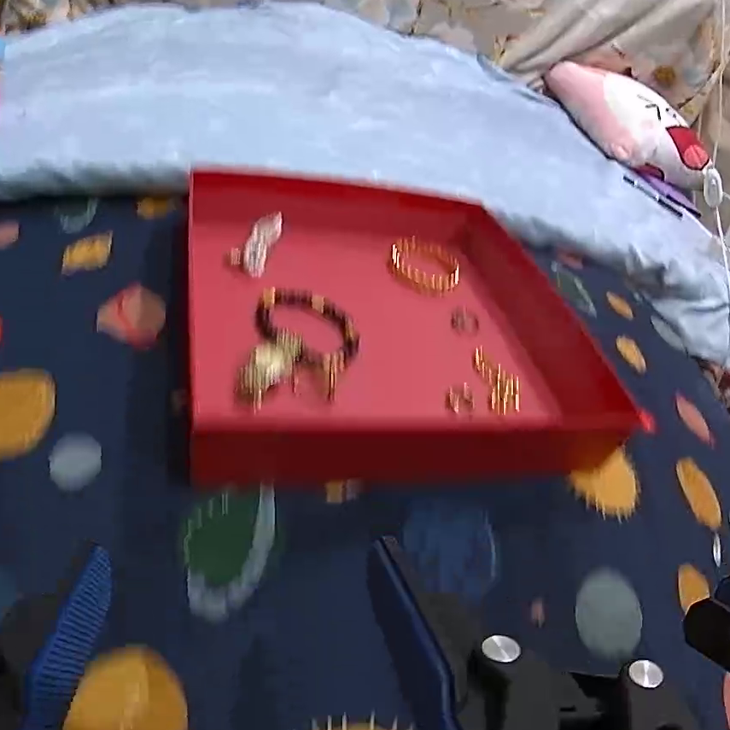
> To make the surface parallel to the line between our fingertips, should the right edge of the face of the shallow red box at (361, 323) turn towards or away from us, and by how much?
turn it towards us by 5 degrees
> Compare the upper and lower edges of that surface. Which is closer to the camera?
lower
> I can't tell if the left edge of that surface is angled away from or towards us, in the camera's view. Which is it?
towards
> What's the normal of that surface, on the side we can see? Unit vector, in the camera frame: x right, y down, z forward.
[0.28, -0.70, -0.65]
